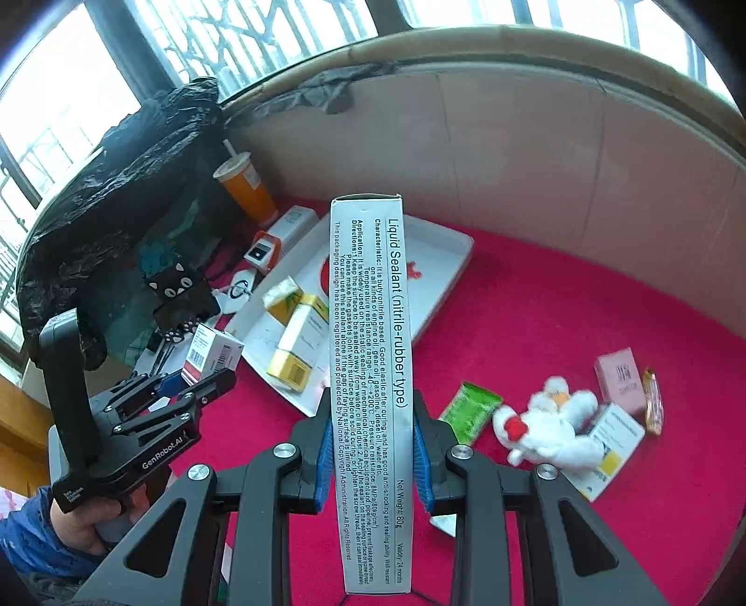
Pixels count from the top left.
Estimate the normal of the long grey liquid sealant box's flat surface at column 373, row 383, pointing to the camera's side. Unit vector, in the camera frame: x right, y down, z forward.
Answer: [-0.02, -0.20, -0.98]
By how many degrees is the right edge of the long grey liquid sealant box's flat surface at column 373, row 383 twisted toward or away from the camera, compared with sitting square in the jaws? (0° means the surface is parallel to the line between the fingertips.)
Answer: 2° toward the camera
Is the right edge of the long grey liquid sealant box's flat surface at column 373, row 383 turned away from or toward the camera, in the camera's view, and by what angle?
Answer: 1° toward the camera
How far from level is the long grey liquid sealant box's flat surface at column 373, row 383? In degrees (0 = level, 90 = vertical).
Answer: 28°
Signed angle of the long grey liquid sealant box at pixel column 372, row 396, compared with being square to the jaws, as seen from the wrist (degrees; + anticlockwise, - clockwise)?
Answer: 2
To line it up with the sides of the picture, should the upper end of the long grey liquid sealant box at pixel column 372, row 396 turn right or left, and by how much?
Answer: turn it 2° right
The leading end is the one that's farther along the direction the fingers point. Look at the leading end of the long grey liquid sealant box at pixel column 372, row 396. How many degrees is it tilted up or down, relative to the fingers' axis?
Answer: 67° up
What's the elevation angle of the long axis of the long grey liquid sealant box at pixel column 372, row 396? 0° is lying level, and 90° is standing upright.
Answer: 23°
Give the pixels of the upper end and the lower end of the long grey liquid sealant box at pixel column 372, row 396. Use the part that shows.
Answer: column 366, row 194 and column 378, row 594
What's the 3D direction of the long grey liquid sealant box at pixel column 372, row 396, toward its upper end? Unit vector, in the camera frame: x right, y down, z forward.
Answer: [-0.03, -0.98, 0.20]
